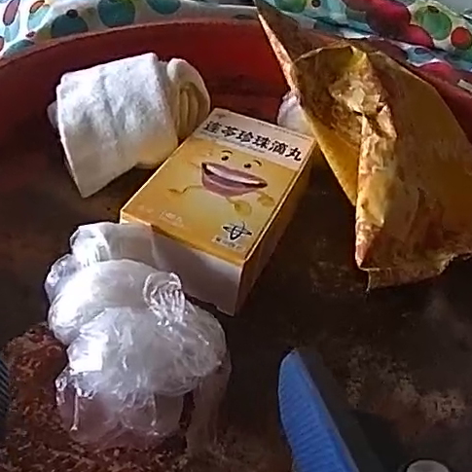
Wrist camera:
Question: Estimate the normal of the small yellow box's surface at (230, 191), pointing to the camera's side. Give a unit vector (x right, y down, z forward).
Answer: [0.12, -0.71, -0.70]

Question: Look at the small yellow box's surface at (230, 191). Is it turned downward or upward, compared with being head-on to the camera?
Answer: Up

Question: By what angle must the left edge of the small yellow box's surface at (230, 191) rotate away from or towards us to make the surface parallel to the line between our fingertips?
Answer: 0 degrees

